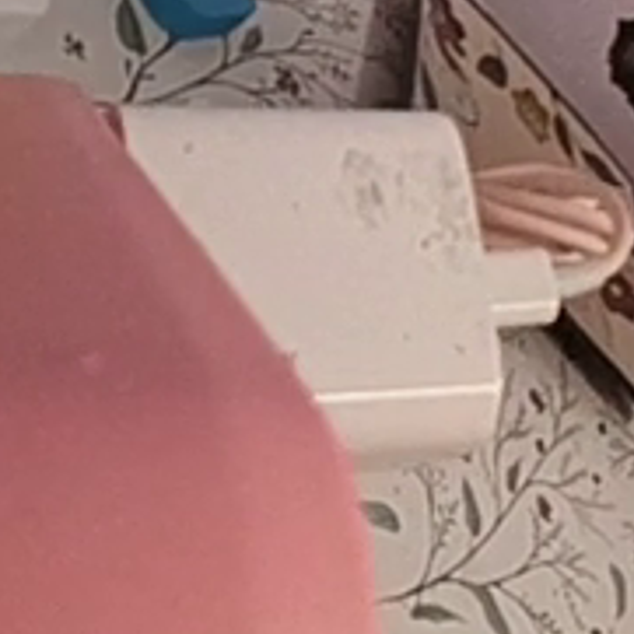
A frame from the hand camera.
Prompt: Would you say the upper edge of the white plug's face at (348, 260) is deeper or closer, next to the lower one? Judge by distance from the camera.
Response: Deeper.

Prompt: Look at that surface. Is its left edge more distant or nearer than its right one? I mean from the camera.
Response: Nearer.

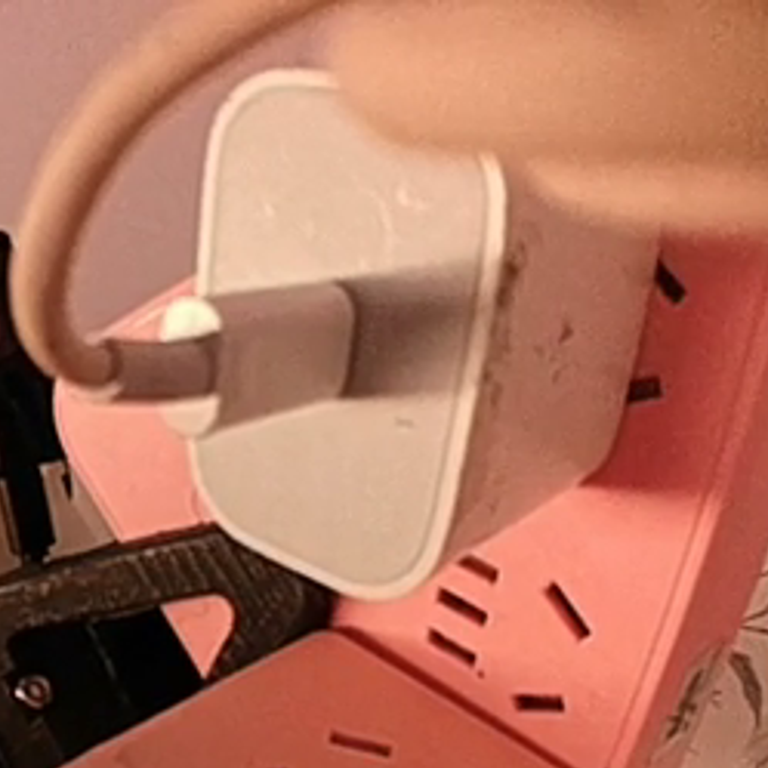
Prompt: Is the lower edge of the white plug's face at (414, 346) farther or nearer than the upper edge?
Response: Farther.

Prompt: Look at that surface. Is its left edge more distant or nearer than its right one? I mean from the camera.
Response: More distant.

